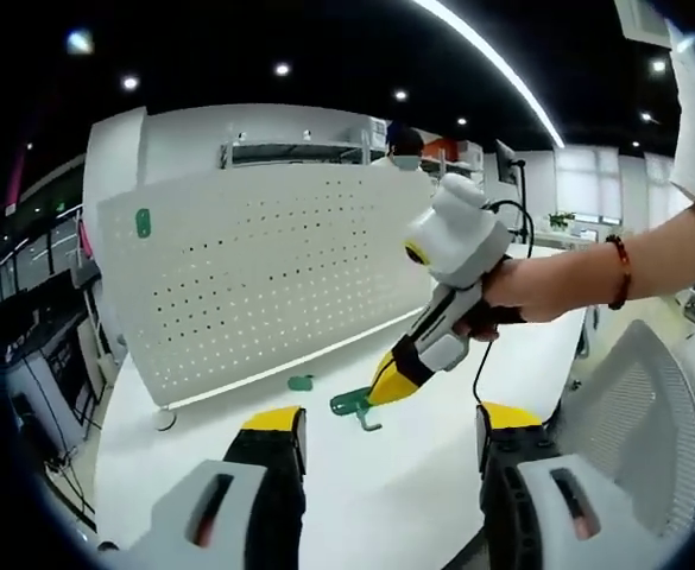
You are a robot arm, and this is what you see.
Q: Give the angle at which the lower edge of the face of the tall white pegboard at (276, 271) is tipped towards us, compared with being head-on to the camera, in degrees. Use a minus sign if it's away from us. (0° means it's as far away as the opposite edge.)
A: -8
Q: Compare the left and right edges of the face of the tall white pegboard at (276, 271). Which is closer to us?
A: the left edge
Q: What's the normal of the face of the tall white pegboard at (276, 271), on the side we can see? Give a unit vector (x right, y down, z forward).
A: (0.54, 0.18, -0.82)
